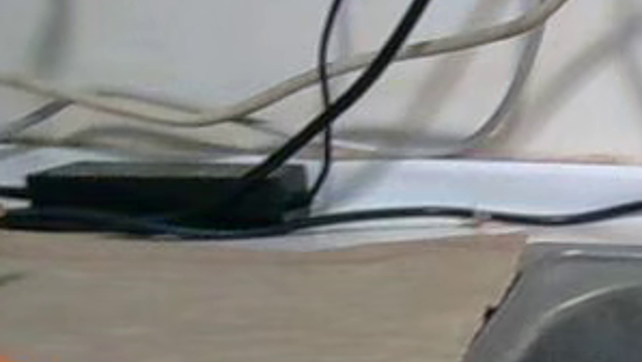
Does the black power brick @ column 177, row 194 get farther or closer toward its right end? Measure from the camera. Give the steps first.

Ends: right column 306, row 208; left column 26, row 178
Axis, left to right (right, down, forward): [0.94, 0.08, -0.34]
Result: Closer

